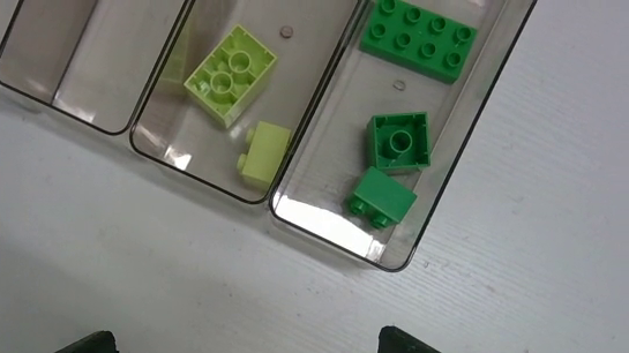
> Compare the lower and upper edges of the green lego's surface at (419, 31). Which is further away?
The upper edge
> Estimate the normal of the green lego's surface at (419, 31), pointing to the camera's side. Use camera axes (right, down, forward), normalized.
(0.06, -0.12, -0.99)
